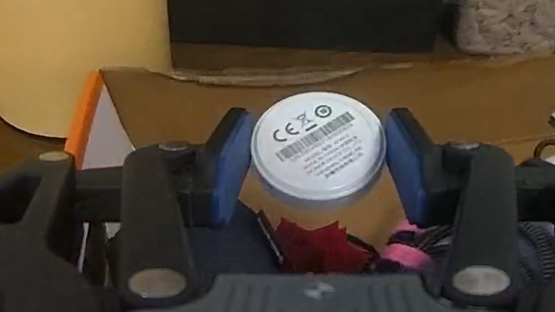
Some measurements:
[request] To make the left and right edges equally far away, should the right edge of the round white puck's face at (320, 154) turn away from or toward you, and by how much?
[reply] turn it 1° away from me
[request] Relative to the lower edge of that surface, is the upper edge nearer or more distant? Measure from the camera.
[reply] more distant
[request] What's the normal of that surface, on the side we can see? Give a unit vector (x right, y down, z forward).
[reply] [-0.08, -0.50, -0.86]
